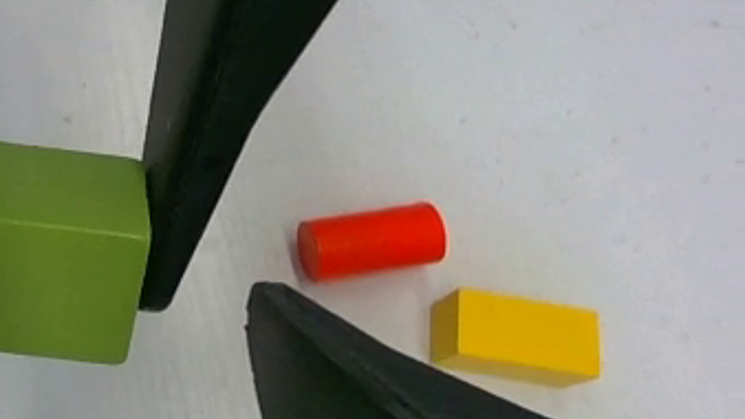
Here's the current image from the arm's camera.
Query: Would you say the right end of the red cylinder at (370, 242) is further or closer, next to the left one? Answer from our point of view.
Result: further
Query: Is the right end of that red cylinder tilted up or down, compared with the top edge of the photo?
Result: up
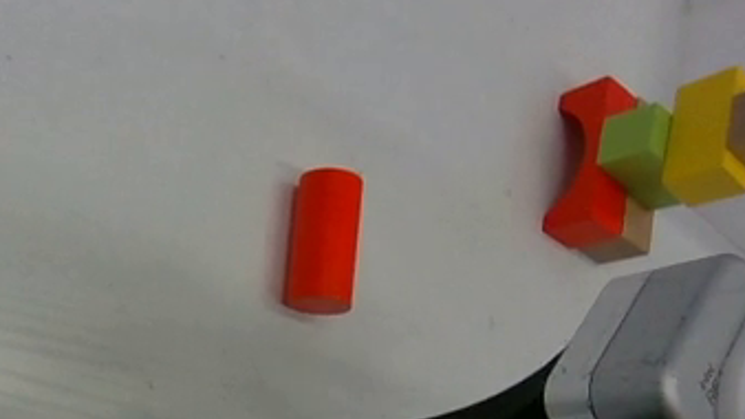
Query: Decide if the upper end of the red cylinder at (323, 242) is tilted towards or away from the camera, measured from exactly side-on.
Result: away from the camera
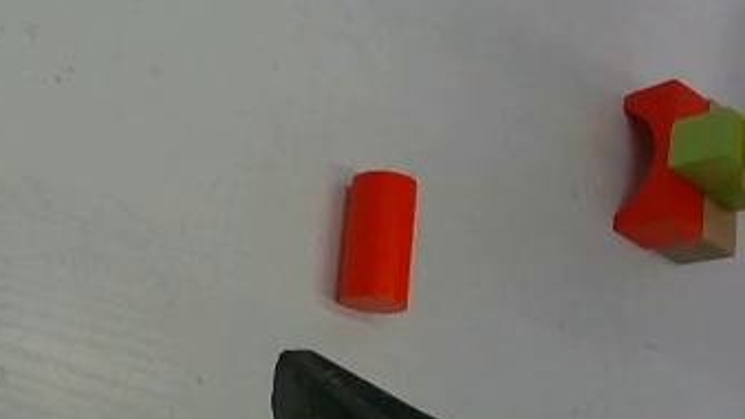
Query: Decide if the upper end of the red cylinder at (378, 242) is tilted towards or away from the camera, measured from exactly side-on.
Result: away from the camera
